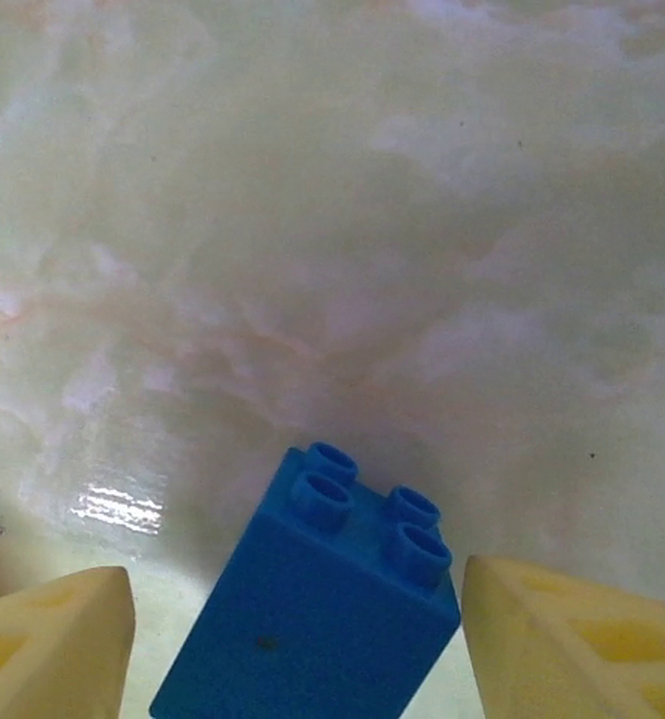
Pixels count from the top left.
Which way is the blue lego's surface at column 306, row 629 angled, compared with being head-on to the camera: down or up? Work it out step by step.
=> Normal (right, down, forward): x=-0.08, y=0.16, z=-0.98
Result: down
